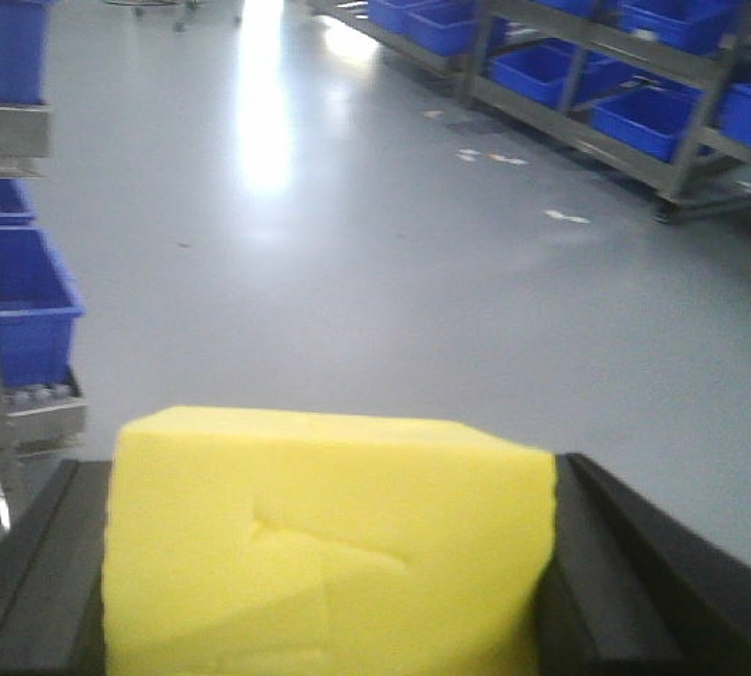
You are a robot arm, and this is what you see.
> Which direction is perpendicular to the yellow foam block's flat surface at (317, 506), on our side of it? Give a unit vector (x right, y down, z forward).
[0.15, -0.14, -0.98]
